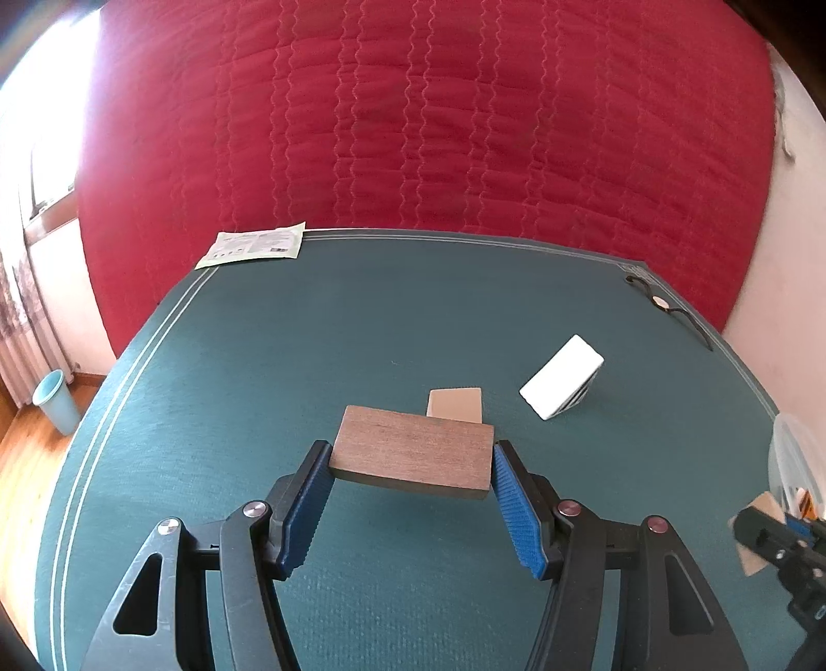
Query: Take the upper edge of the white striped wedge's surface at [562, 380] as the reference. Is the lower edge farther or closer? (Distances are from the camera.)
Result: closer
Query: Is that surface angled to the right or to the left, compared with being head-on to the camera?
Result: to the left
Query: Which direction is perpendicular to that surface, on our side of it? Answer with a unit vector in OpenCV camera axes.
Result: (-0.56, -0.40, -0.73)
